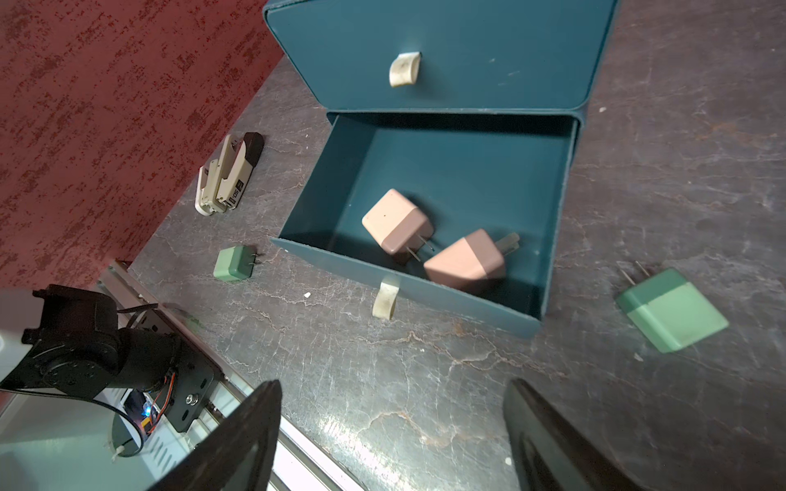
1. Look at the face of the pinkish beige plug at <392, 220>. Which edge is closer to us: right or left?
right
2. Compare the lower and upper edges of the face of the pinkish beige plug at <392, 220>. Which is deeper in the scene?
upper
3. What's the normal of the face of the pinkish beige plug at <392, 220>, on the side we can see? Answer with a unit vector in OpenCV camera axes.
(-0.36, -0.38, -0.85)
